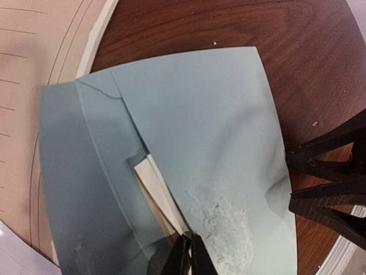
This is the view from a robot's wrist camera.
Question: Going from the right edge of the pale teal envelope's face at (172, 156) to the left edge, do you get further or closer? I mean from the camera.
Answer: Closer

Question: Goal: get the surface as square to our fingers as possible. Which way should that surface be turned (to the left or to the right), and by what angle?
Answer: Turn it 26° left

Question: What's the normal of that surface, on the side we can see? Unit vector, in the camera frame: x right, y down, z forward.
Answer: [0.38, -0.03, -0.93]

